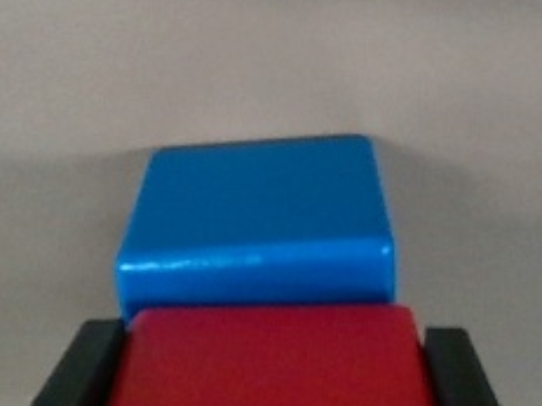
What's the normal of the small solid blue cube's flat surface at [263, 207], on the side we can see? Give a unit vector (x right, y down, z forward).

(-0.06, -0.88, -0.48)

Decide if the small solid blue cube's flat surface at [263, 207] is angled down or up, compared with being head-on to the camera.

Up

